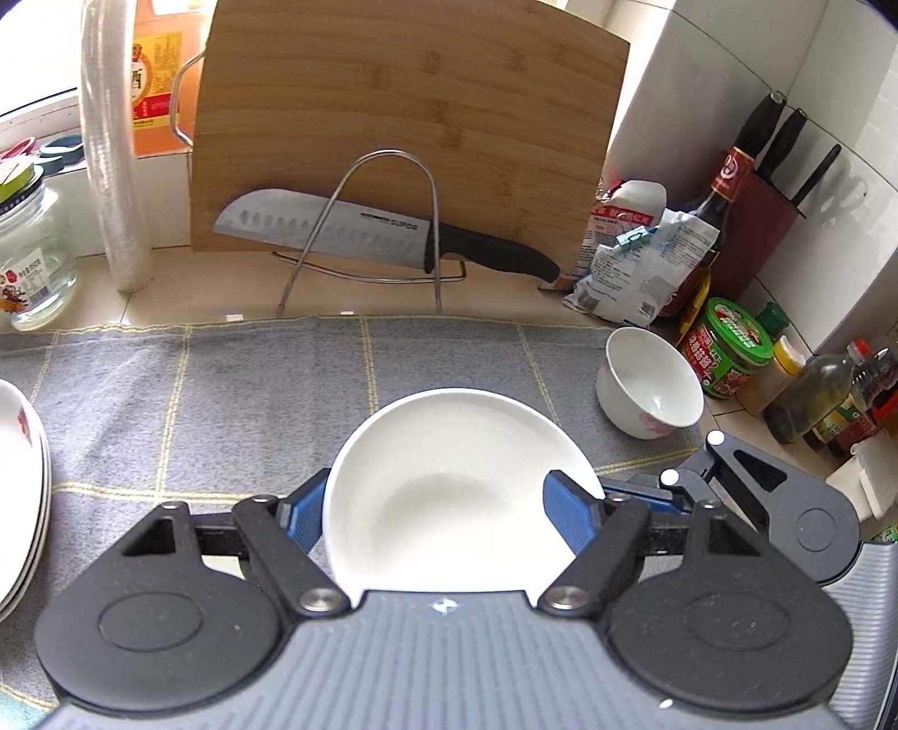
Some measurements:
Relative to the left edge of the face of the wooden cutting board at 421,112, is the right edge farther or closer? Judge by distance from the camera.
Farther

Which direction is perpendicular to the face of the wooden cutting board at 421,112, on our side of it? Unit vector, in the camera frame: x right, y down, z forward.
[0.29, 0.53, -0.80]

